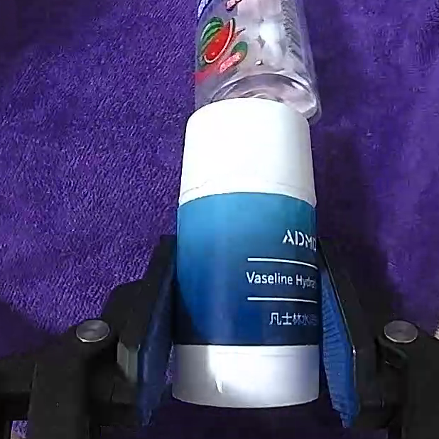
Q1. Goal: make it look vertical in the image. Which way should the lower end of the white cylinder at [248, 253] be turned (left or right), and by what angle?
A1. Turn it left by 1 degree.

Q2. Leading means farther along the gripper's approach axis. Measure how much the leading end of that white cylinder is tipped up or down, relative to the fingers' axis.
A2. Up by 51 degrees.

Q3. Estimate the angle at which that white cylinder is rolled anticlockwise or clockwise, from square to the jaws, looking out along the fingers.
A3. Anticlockwise by 2 degrees.

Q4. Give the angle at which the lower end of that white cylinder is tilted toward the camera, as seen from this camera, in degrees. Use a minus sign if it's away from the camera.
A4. 10

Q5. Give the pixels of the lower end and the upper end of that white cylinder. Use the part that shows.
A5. [252, 407] and [244, 98]

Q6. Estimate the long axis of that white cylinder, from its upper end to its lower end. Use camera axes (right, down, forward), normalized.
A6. (0.00, 0.97, -0.23)

